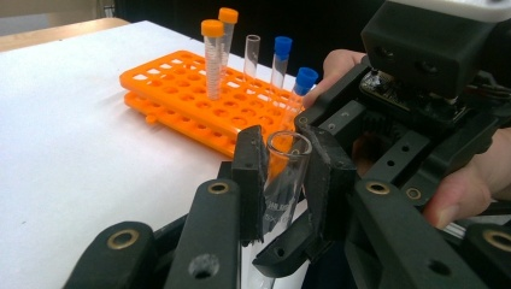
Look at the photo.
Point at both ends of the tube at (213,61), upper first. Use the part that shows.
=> (212,20) and (213,99)
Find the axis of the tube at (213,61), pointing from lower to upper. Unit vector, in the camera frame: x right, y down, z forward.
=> (0.08, -0.74, -0.67)
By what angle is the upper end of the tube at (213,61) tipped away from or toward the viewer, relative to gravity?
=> 1° toward the viewer.
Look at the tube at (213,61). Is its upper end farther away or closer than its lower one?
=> Closer.
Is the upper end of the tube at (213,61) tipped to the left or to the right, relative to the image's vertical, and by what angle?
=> 1° to the left.
